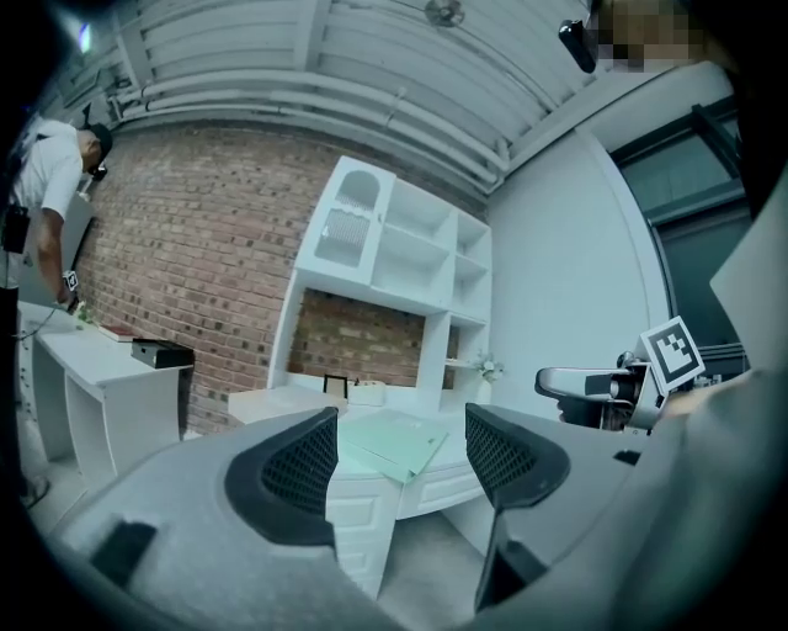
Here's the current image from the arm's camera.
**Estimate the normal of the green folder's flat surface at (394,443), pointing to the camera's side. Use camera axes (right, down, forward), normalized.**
(0.17, -0.97, 0.19)

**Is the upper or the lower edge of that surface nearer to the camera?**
lower

